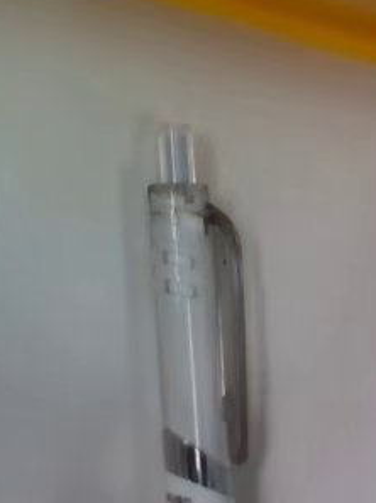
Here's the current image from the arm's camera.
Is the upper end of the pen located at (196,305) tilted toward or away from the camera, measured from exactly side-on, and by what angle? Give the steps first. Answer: Ends: upper (174,125); lower (220,502)
Axis, lower to upper (right, down, forward): (-0.10, -1.00, 0.00)
Result: 3° toward the camera
